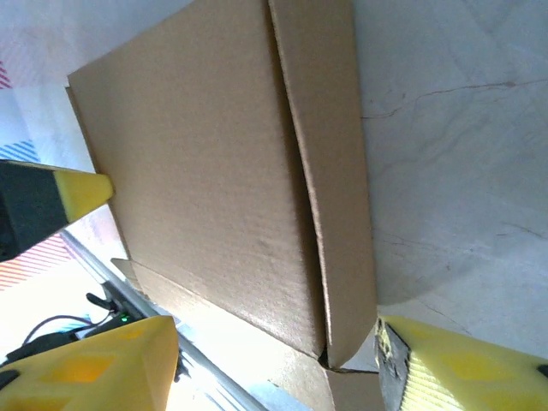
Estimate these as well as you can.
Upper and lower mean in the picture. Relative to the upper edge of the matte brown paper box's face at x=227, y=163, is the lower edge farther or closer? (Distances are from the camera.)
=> Farther
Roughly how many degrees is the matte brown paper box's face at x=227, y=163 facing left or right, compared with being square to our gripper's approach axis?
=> Left by 43°
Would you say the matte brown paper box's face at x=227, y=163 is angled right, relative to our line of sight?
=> No
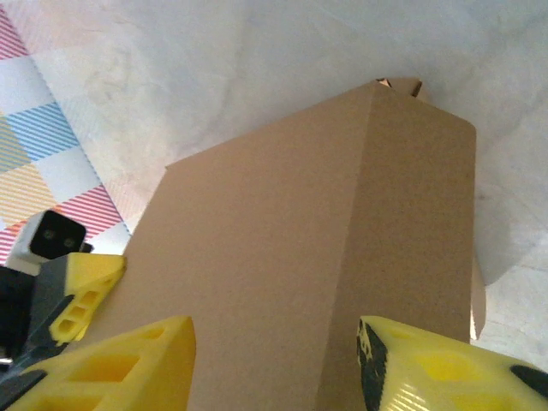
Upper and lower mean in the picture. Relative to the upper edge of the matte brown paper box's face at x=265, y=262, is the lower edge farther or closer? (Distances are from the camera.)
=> Closer
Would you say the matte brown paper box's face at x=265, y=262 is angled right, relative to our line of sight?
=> No
